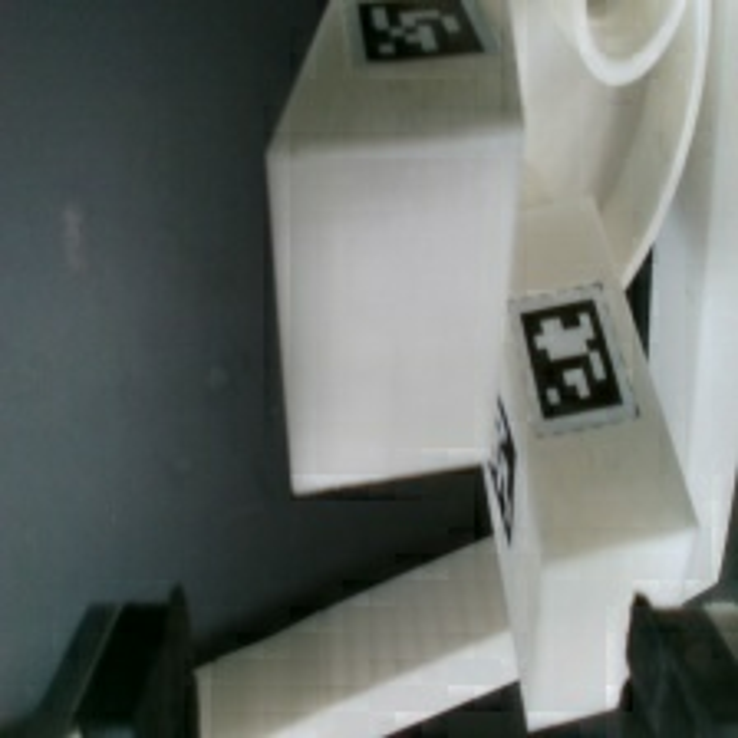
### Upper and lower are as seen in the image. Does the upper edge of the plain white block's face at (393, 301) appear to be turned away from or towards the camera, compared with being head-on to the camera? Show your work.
Normal (right, down, forward): [0.10, 0.58, -0.81]
Result: Towards.

